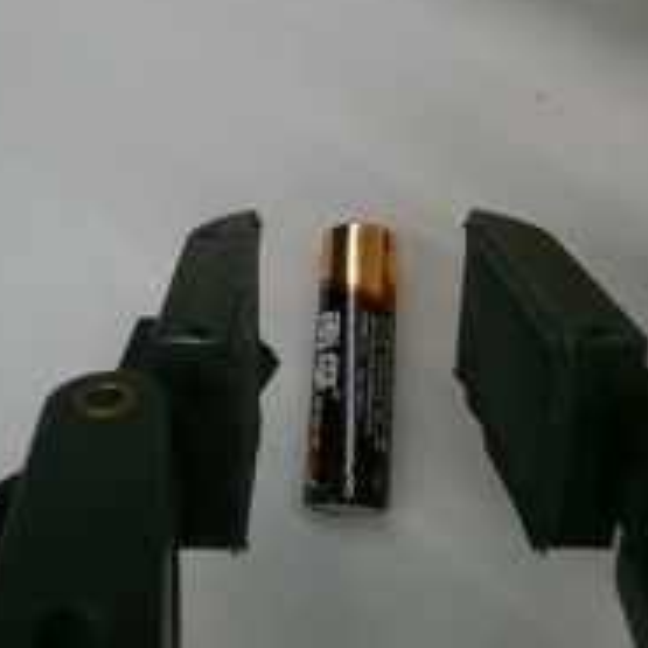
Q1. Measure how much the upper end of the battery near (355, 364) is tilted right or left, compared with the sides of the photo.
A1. 5 deg right

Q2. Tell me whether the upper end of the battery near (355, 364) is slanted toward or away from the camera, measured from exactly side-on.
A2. Away

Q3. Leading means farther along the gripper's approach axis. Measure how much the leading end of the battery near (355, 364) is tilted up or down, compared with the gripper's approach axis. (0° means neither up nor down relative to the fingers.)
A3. 46 deg up

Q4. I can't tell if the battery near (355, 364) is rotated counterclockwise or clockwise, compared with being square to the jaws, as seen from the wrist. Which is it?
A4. Clockwise

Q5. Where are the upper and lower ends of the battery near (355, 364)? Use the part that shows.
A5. (367, 223) and (342, 512)

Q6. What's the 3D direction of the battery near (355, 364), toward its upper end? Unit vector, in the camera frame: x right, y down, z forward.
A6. x=0.10, y=-0.94, z=0.33

